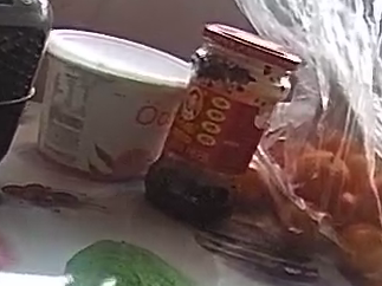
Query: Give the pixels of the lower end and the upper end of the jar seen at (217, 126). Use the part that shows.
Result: (178, 217) and (257, 36)
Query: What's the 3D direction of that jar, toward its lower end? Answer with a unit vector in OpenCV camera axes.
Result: [-0.35, 0.89, 0.28]
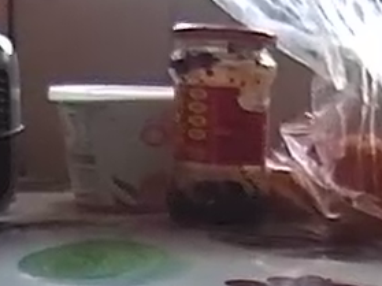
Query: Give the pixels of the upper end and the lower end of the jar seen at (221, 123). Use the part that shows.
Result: (225, 24) and (215, 224)
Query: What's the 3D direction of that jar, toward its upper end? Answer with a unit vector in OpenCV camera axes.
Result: [0.05, -0.99, -0.11]
